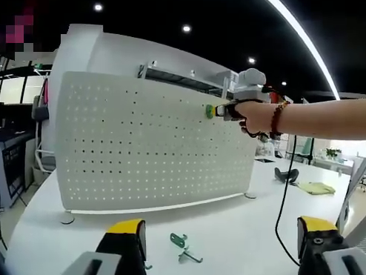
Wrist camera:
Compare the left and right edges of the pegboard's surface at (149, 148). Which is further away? right
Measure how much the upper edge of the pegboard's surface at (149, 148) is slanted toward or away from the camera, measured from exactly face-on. toward by 11 deg
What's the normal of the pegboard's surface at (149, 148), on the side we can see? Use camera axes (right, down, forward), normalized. [0.42, 0.13, -0.90]
